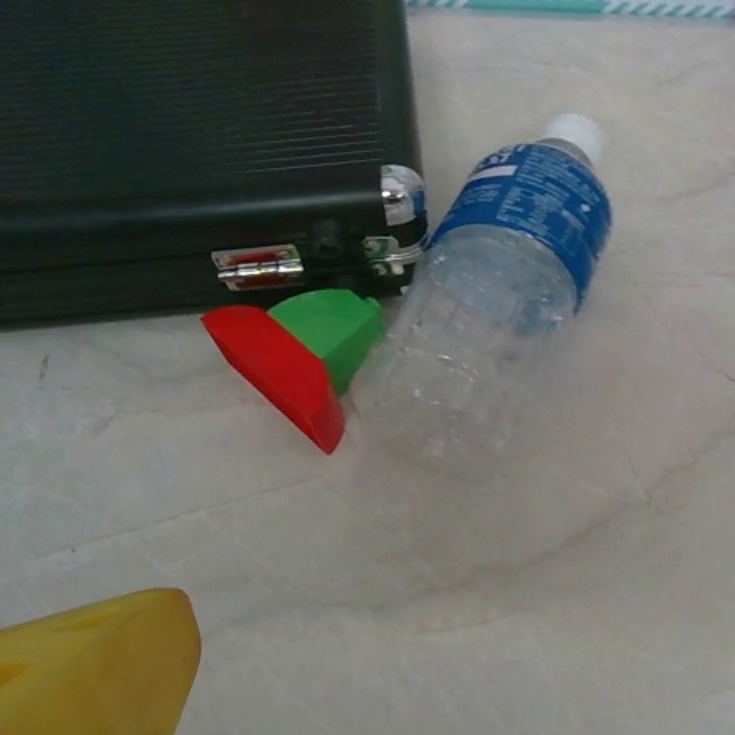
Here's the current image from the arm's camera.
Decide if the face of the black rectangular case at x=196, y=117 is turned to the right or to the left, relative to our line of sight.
to the left
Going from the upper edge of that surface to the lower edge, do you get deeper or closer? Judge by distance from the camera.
closer
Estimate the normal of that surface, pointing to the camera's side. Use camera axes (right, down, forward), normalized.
(-0.16, -0.49, -0.85)
